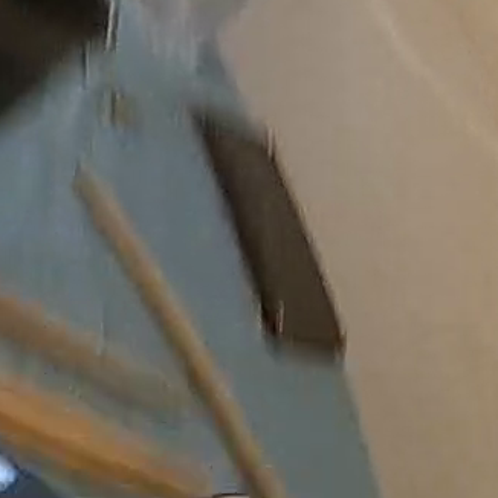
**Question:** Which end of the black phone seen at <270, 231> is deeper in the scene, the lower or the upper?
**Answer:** the upper end

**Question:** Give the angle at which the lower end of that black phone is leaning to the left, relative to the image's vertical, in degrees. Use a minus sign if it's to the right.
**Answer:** -21

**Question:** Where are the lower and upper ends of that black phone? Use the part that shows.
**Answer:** <317, 365> and <214, 100>

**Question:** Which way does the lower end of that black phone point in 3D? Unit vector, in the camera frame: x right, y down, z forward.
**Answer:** (0.36, 0.81, -0.45)

